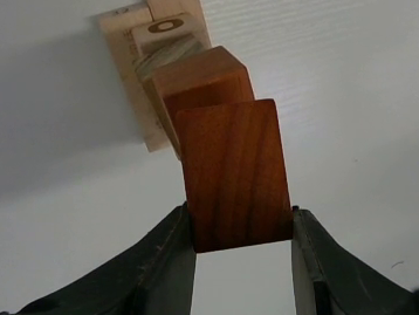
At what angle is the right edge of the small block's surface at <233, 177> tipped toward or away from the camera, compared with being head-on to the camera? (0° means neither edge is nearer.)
away by 4°
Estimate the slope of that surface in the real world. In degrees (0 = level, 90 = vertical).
33°
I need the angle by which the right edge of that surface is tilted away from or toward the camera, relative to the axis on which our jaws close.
away by 8°
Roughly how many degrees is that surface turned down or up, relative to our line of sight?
0°
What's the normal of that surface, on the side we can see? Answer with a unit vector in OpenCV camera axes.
x=0.02, y=-0.04, z=-1.00
